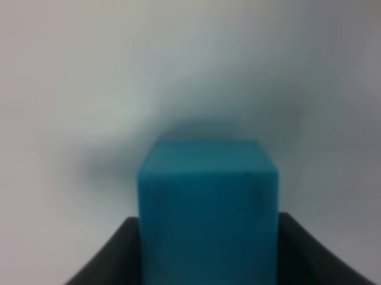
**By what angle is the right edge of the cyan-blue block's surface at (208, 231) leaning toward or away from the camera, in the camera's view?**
4 degrees away

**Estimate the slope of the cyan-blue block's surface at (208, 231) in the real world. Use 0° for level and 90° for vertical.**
4 degrees

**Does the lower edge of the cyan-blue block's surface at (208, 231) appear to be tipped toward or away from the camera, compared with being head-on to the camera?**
away

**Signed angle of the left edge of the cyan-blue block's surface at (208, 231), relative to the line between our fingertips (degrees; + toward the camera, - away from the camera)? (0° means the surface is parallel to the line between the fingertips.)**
0

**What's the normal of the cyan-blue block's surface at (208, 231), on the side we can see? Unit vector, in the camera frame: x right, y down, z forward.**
(0.01, 0.15, -0.99)

